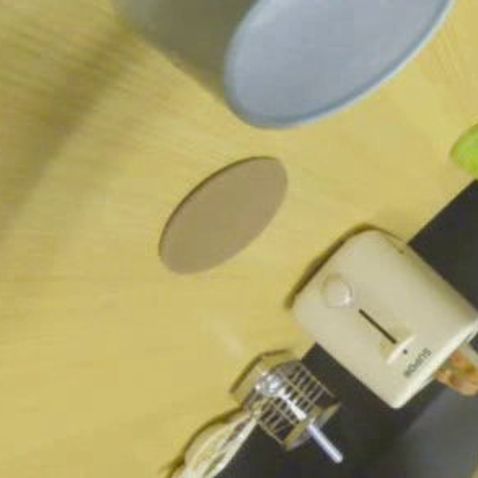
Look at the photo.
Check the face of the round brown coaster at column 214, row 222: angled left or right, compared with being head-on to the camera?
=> Right
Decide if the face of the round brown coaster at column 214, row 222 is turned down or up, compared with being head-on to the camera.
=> Down
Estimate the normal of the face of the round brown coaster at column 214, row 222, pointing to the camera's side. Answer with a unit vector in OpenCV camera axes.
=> x=0.51, y=0.67, z=-0.55
